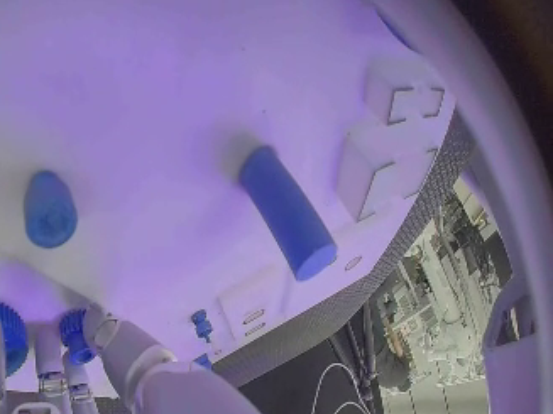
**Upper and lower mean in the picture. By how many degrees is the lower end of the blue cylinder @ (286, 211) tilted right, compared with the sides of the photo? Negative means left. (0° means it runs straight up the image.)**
35

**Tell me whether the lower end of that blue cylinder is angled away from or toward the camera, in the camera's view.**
Toward the camera.

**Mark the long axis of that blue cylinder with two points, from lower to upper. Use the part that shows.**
(321, 270) and (245, 159)

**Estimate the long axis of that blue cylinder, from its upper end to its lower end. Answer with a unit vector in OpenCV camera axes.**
x=0.58, y=0.68, z=-0.44

